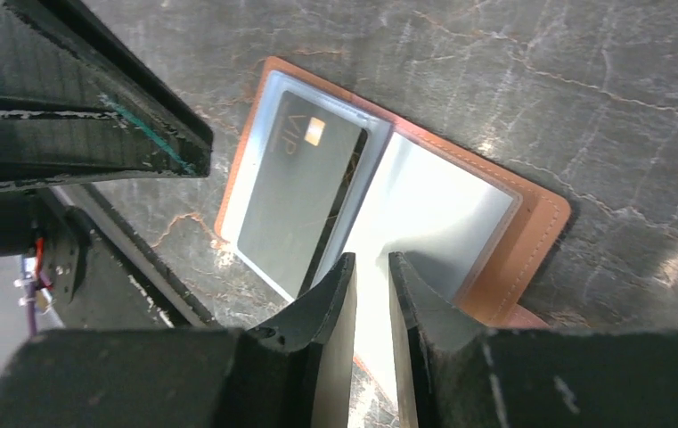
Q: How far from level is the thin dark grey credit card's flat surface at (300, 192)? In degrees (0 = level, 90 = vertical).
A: 1 deg.
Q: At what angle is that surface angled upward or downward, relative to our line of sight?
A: 0 deg.
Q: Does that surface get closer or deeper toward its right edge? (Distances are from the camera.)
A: Closer.
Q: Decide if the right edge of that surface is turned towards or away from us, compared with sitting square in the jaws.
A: Towards us.
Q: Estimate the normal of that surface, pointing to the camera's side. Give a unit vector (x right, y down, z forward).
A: (-0.61, 0.04, -0.79)
